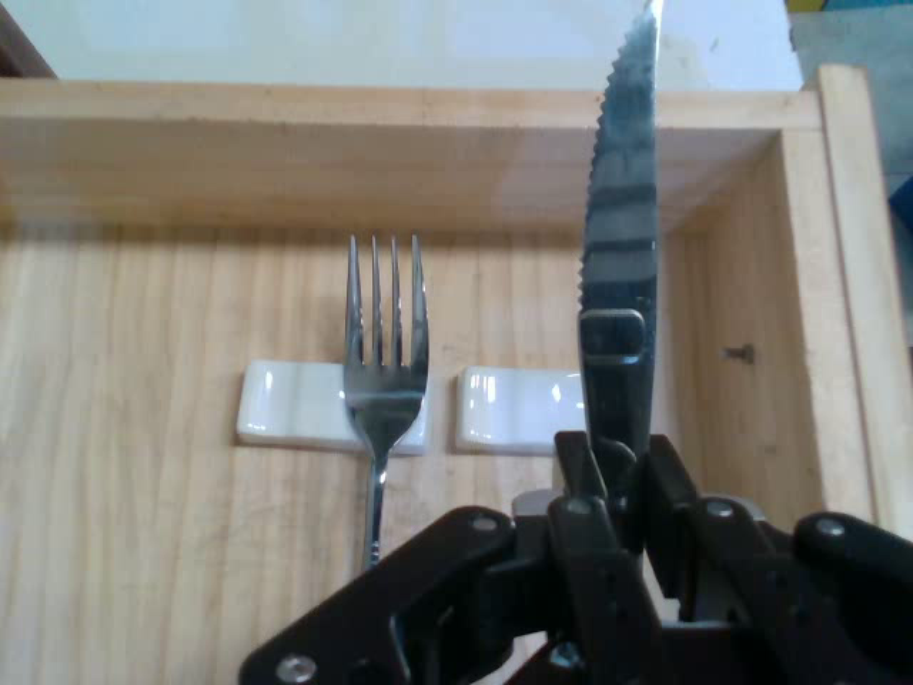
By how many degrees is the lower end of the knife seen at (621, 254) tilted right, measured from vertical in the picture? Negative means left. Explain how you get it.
Ends: lower (611, 490); upper (633, 1)
Result: -3

